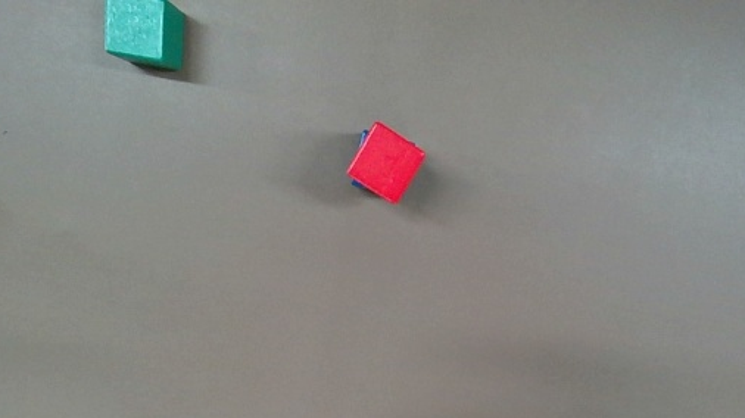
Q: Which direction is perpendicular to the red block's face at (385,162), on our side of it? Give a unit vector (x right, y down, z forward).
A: [-0.04, 0.25, -0.97]
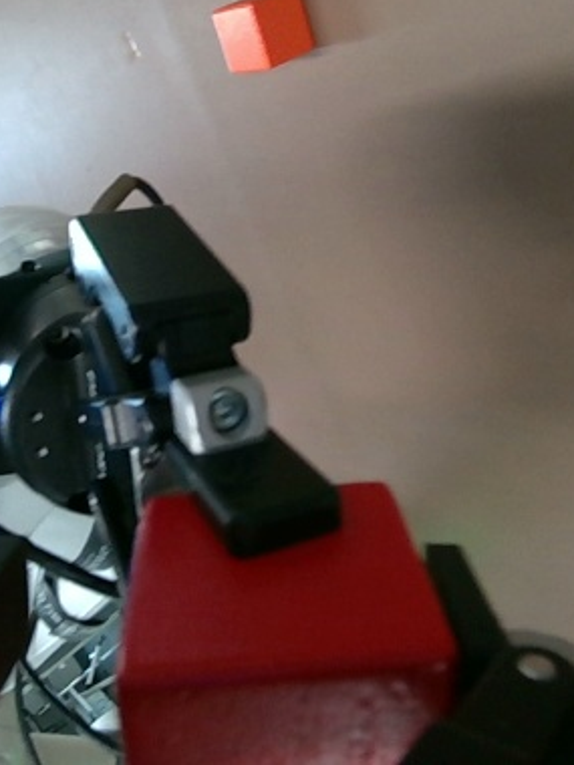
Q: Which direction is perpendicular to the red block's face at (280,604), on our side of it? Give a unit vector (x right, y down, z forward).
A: [-0.08, -0.91, -0.42]
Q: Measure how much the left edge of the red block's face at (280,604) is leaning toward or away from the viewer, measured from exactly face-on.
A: 7 deg away
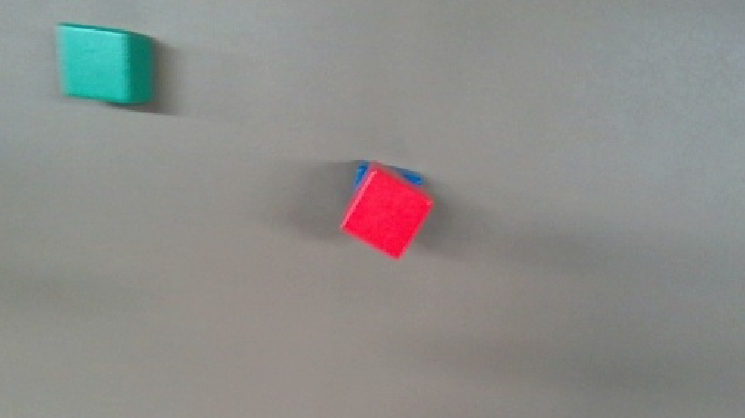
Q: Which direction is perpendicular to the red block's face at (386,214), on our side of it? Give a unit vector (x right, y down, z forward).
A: [-0.08, 0.23, -0.97]
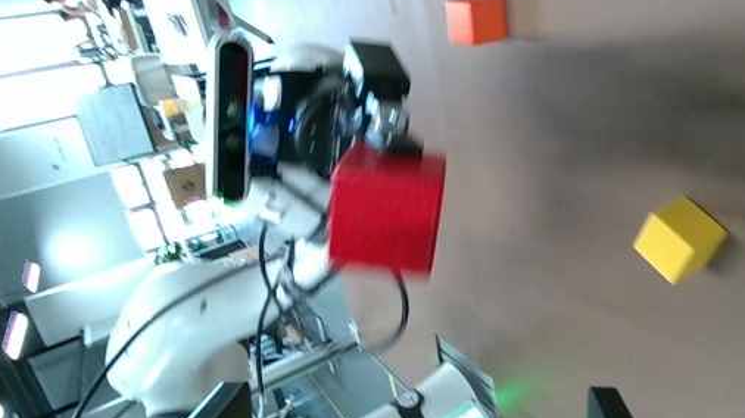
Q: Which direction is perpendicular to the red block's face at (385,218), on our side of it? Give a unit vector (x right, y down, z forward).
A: [-0.08, 0.26, -0.96]
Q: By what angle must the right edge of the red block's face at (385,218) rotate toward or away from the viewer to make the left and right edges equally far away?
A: Turn it 3 deg away from the viewer
